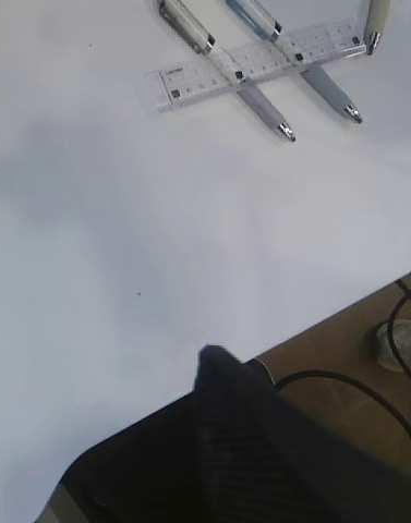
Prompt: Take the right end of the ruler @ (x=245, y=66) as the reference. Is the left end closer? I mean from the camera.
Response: Yes.

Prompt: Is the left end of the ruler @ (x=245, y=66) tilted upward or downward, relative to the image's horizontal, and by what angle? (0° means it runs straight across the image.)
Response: 17 degrees down.

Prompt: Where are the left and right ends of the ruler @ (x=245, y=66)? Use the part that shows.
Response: (x=143, y=97) and (x=363, y=32)

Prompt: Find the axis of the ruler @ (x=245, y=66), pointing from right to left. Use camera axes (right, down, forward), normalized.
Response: (-0.84, 0.33, -0.44)

